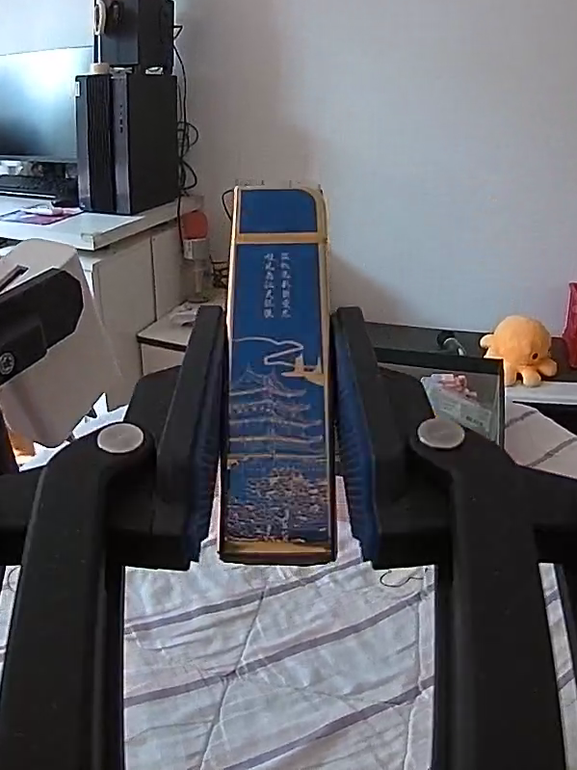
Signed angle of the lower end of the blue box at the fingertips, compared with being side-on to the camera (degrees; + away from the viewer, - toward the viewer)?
-24
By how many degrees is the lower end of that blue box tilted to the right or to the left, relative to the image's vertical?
0 degrees
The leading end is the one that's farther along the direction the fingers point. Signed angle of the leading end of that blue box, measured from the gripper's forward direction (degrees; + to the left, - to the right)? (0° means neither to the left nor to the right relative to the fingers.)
0
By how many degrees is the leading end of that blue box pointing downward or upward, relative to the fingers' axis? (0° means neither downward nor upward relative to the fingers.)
35 degrees upward
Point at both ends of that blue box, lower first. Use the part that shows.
279,563 and 277,187
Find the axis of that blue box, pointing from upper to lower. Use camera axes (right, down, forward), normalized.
(0.01, 0.94, -0.35)
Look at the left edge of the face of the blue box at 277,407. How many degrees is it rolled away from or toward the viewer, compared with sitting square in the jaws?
1 degree away from the viewer
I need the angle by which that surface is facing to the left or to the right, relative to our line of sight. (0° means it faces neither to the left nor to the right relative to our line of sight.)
1 degree to the left
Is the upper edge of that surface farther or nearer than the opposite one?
Farther
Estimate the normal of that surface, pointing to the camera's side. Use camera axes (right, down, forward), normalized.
(0.00, -0.35, -0.94)
